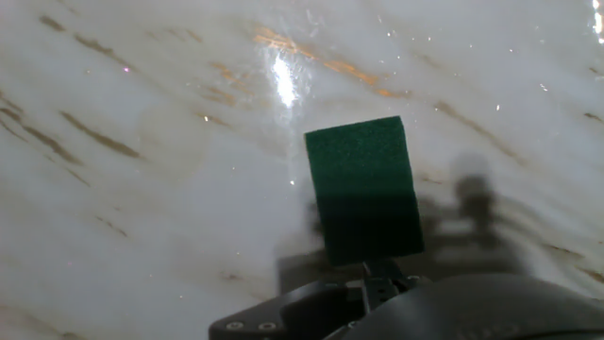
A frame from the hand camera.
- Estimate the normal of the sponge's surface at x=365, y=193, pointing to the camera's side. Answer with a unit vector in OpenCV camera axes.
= [-0.04, 0.08, -1.00]
